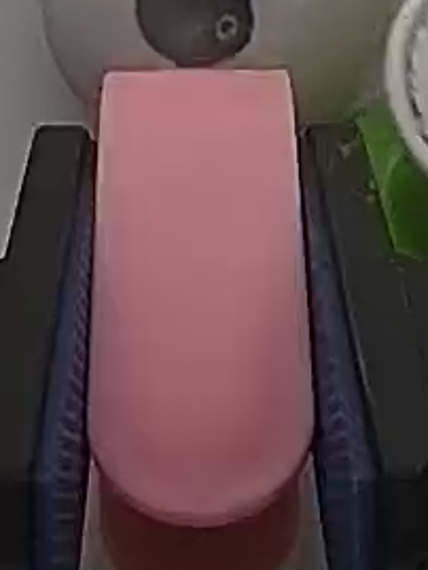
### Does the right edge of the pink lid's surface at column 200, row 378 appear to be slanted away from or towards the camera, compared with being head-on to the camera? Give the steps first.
Normal (right, down, forward): x=0.19, y=-0.13, z=-0.97
Result: Away

